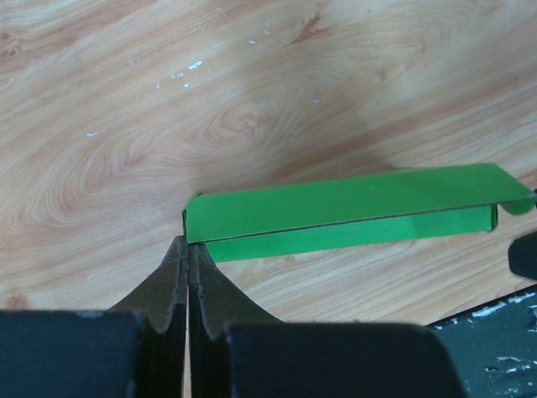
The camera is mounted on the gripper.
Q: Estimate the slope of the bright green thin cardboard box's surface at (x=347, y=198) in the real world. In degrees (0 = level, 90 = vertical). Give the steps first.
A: Normal (right, down, forward): x=0.01, y=-0.67, z=-0.74
Up: x=0.16, y=0.05, z=-0.99
Result: 46°.
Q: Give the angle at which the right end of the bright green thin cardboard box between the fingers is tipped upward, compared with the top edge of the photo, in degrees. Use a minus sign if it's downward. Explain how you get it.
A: Ends: right (x=534, y=191); left (x=185, y=230)
Result: 6
